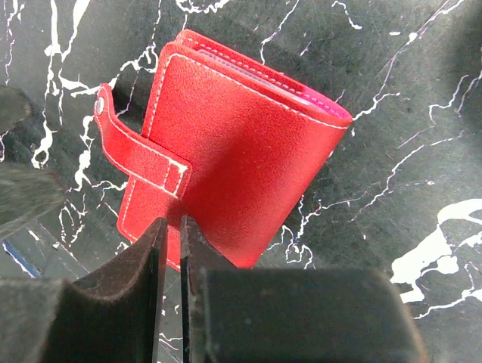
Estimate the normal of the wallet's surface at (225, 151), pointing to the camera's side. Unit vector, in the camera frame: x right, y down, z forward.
[-0.20, 0.48, -0.86]
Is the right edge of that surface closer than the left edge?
Yep.
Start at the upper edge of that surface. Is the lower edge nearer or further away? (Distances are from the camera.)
Further away.
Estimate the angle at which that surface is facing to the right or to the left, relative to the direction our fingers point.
21 degrees to the left.
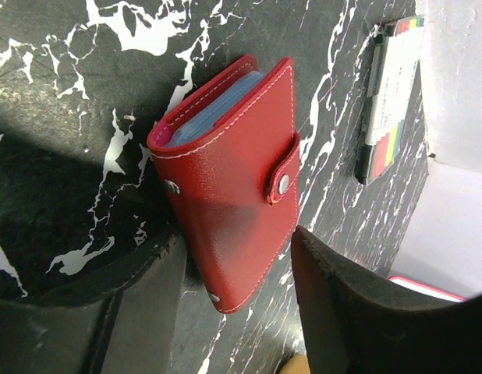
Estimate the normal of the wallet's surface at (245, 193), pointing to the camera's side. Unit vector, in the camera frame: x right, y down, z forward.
[0.82, 0.30, -0.49]
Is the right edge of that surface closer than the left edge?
Nope.
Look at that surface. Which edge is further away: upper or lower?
The lower edge.
